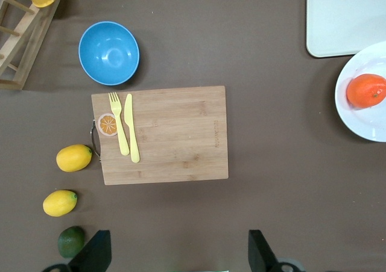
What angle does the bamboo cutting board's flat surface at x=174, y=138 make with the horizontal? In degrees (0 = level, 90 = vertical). 0°
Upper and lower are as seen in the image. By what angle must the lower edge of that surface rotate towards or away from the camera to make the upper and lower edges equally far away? turn it towards the camera by 10°
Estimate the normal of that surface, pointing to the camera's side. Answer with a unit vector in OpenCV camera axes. [-0.02, 0.17, -0.99]
